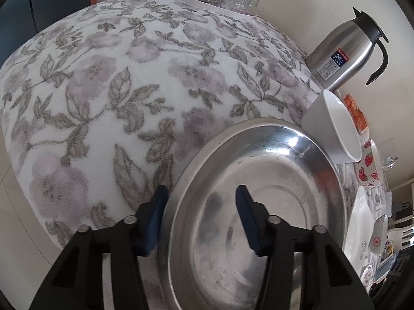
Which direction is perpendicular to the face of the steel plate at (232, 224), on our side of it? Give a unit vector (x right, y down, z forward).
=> x=0.32, y=-0.32, z=-0.89
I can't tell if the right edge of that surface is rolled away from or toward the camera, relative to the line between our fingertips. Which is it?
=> Away
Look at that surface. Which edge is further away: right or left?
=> Right
